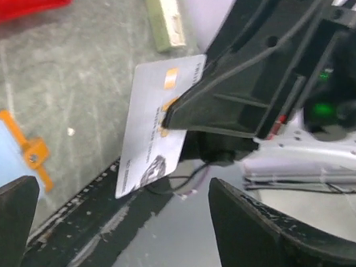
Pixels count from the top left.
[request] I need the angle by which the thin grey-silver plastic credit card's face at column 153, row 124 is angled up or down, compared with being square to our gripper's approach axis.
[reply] up by 8 degrees
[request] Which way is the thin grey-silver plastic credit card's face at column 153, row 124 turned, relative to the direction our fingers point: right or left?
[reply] right
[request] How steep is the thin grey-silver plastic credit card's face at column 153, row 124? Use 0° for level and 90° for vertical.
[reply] 35 degrees
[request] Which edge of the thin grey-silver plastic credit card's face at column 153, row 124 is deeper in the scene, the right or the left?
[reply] the right edge
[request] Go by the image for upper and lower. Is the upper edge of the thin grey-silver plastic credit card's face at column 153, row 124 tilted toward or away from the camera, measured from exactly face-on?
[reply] toward the camera
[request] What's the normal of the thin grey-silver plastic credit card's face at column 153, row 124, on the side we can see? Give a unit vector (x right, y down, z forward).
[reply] [0.73, 0.47, -0.49]
